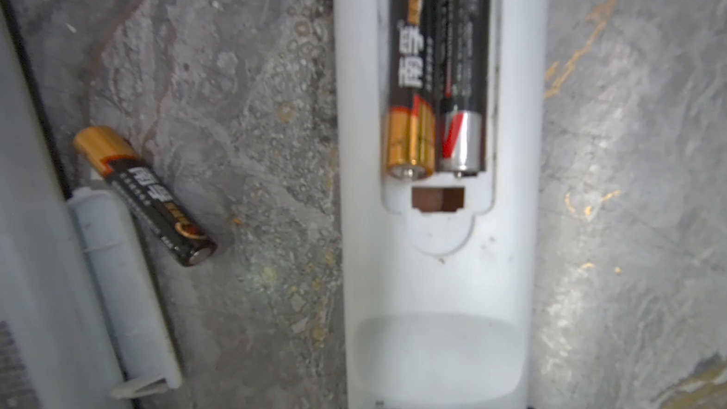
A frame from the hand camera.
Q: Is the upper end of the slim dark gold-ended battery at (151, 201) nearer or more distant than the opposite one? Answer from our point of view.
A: More distant.
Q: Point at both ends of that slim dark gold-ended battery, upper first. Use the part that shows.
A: (85, 128) and (204, 260)
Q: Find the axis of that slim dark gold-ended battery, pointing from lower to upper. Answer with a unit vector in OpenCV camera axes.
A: x=-0.65, y=-0.73, z=0.20
